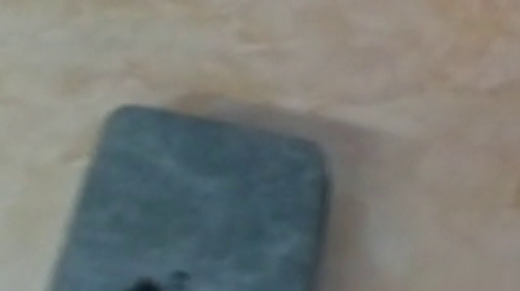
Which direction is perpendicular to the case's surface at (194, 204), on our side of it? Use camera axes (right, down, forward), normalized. (0.01, -0.48, -0.88)
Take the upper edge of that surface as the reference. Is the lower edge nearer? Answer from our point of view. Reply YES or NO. YES
